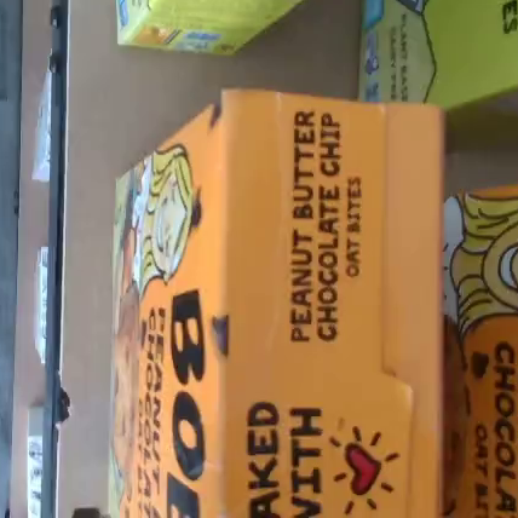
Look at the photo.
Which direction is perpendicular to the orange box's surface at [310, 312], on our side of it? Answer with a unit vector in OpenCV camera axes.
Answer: [0.31, 0.00, -0.95]
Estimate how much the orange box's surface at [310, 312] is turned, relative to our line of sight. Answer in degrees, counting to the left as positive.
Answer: -22
